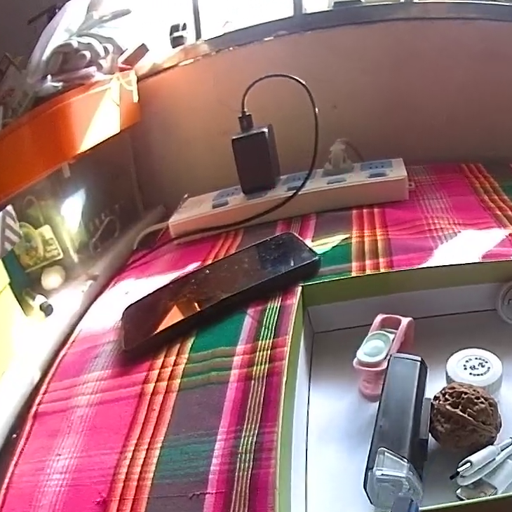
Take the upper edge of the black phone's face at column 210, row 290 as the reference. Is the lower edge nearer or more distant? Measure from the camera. nearer
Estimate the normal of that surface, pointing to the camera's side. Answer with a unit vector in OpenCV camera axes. x=-0.28, y=-0.87, z=-0.40
